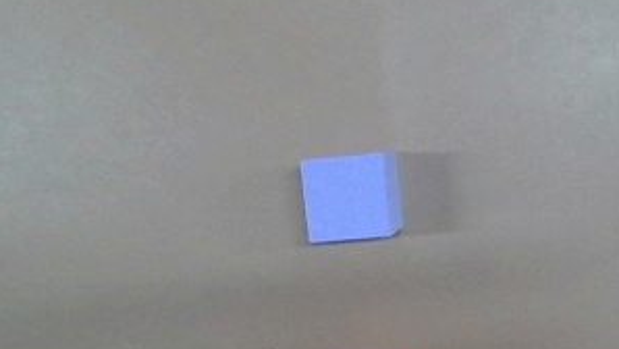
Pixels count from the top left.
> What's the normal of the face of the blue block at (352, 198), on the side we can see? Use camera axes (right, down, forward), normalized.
x=-0.31, y=0.10, z=-0.95
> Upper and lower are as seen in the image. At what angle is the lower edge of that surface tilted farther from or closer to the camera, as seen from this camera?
7° farther.
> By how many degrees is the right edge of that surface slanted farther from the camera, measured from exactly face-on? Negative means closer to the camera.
-15
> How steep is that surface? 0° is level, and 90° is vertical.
3°.
